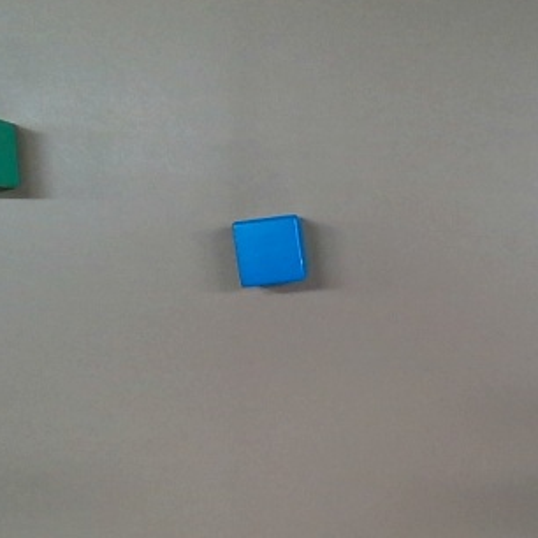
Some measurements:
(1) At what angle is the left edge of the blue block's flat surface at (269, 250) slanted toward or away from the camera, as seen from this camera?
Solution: 7 degrees away from the camera.
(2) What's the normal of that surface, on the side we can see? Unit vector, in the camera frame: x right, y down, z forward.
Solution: (-0.13, 0.03, -0.99)
